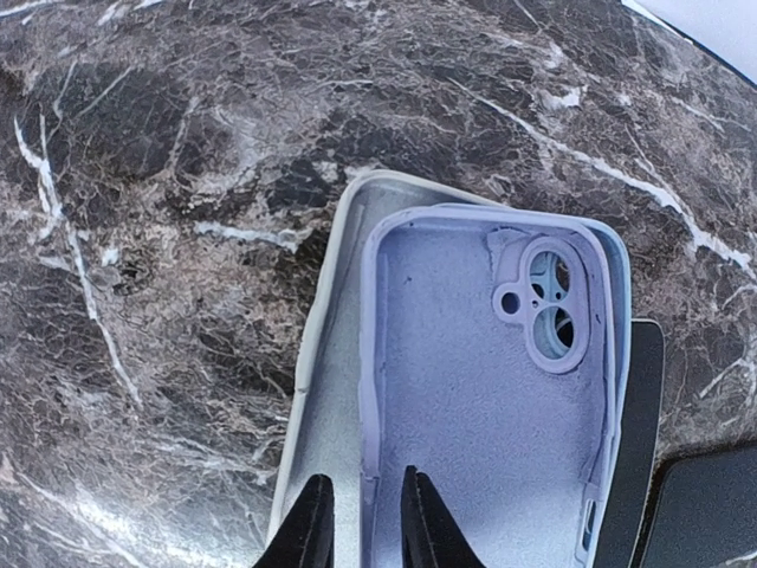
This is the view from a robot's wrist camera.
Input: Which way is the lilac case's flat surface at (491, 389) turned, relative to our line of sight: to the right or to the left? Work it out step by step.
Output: Normal (right, down, forward): [0.12, -0.12, -0.99]
Result: Right
